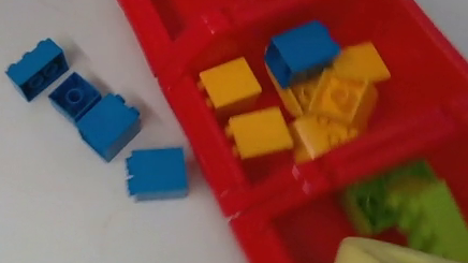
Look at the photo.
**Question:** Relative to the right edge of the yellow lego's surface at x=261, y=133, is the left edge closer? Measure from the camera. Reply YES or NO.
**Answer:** YES

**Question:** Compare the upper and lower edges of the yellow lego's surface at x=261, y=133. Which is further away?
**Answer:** upper

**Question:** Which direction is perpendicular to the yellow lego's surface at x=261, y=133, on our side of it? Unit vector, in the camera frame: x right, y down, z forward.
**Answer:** (0.14, -0.38, -0.92)

